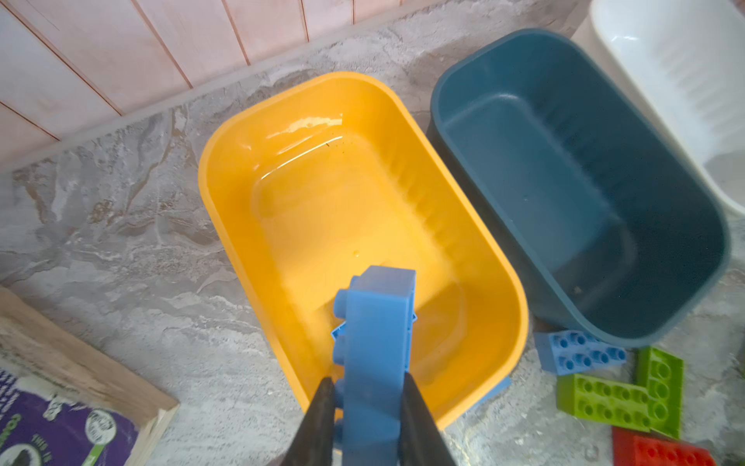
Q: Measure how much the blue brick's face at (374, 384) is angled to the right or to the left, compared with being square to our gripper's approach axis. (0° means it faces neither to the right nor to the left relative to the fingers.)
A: 15° left
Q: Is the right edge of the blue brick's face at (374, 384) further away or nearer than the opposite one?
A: nearer
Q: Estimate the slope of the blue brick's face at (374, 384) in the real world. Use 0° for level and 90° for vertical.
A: 24°
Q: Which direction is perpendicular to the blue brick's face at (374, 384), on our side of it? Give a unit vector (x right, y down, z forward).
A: (-0.20, 0.04, -0.98)
